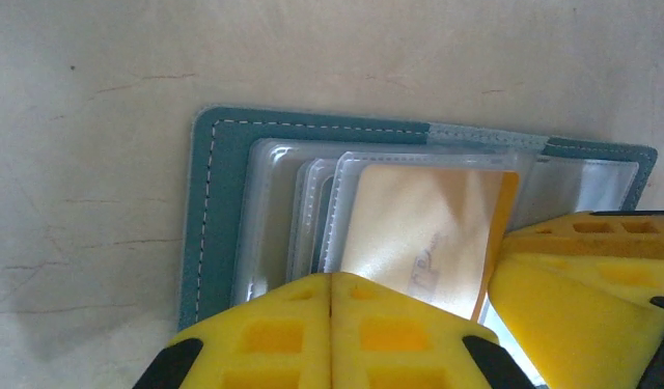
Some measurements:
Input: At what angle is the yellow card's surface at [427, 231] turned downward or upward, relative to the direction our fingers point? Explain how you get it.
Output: Normal (right, down, forward): (0.38, 0.36, -0.85)
Fingers: (-0.02, -0.55, 0.83)
Result: 10° upward.
